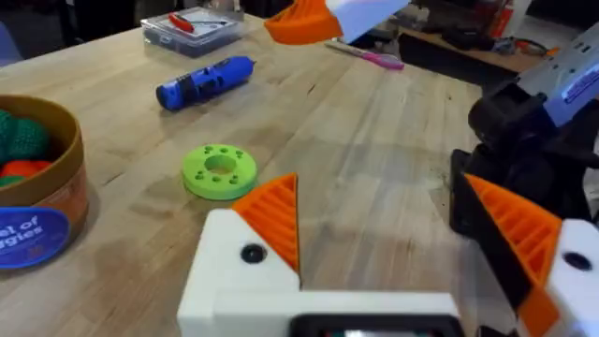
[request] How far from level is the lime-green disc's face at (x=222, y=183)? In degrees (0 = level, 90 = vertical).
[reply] 1 degree
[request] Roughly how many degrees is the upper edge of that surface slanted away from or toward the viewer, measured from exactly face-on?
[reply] 47 degrees away
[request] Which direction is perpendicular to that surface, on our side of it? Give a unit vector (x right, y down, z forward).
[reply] x=0.19, y=-0.76, z=-0.62
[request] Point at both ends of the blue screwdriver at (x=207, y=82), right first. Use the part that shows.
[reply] (x=254, y=62) and (x=160, y=103)
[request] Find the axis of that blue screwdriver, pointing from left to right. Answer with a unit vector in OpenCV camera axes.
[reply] x=0.54, y=-0.49, z=0.69
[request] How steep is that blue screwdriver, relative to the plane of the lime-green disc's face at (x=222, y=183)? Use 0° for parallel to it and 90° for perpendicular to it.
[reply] 3 degrees
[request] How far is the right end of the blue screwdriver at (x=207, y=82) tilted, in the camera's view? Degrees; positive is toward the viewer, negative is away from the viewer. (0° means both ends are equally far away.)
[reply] -39
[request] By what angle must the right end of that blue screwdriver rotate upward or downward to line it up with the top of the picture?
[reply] turn it 24 degrees down
